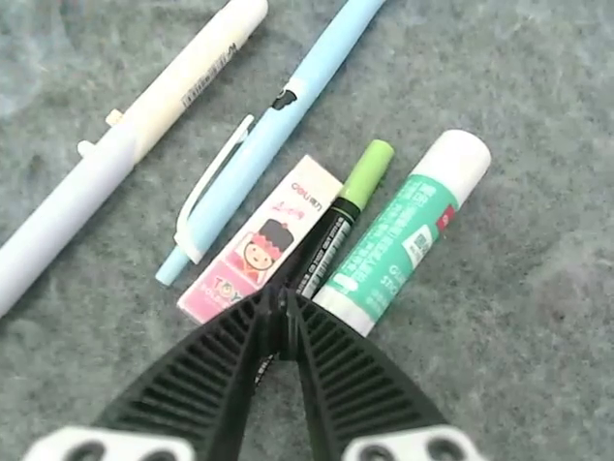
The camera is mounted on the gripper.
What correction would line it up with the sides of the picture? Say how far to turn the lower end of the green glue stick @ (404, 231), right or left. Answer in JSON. {"turn": "right", "degrees": 36}
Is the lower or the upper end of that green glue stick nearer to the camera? lower
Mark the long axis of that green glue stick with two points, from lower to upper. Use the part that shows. (340, 320) and (473, 135)
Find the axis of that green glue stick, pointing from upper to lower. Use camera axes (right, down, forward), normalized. x=-0.60, y=0.75, z=-0.29
